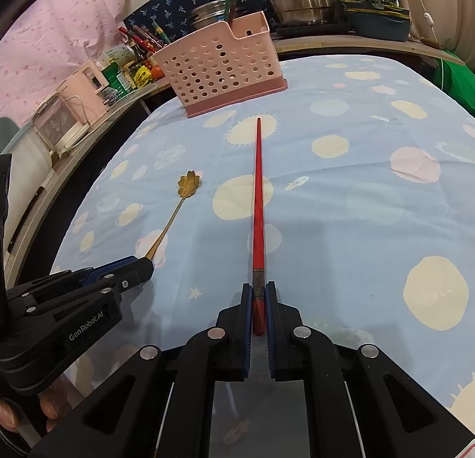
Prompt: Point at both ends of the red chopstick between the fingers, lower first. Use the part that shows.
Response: [258, 335] and [258, 117]

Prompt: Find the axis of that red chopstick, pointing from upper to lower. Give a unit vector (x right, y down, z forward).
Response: [-0.06, 0.81, -0.59]

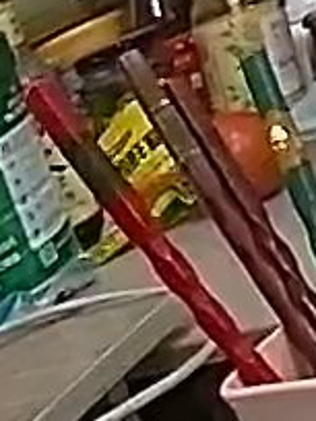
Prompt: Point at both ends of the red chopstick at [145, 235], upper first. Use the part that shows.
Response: [28, 79] and [268, 390]

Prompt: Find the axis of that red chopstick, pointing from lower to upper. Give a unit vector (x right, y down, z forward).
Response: [-0.63, -0.78, 0.02]

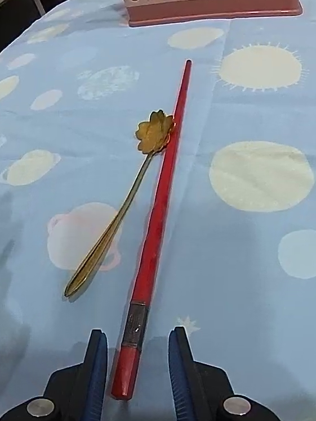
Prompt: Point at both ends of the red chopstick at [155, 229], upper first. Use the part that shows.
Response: [188, 59] and [120, 399]

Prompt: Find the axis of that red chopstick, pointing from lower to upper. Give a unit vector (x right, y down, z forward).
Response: [0.16, -0.78, 0.60]

